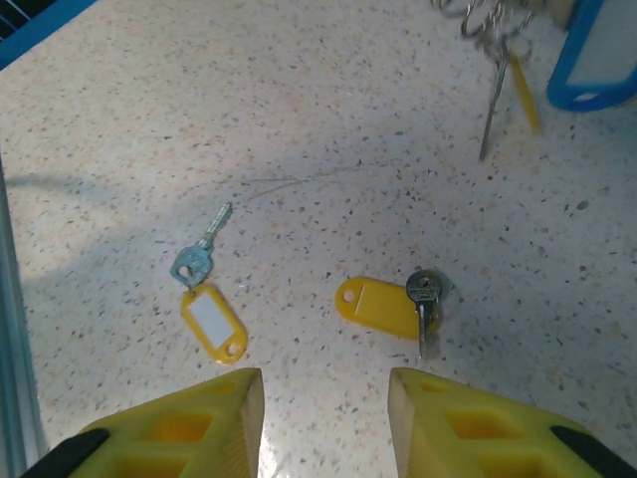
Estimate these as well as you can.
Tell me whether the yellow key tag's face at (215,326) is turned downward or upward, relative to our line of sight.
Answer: Up.
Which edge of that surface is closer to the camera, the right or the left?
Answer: Right.
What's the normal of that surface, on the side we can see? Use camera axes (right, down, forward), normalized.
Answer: (-0.25, -0.33, -0.91)
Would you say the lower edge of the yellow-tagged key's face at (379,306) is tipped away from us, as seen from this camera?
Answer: No.
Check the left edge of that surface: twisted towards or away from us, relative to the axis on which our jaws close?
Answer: Away.
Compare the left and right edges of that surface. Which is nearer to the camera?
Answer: Right.
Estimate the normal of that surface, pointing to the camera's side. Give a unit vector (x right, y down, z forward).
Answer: (-0.32, -0.36, -0.88)
